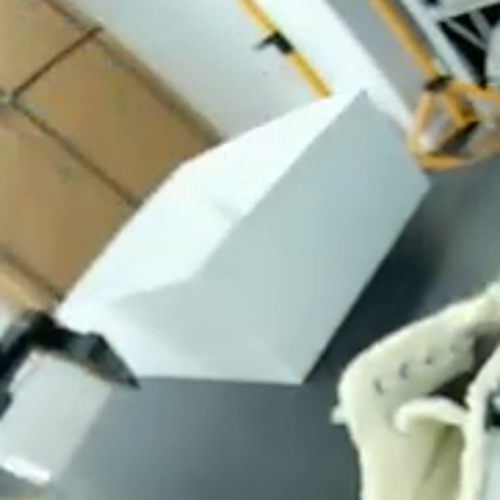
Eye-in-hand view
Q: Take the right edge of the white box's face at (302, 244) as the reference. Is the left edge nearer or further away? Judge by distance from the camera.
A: nearer
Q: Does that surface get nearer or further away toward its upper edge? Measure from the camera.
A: further away
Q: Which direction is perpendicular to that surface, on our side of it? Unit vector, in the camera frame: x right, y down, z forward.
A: x=0.58, y=-0.12, z=-0.81
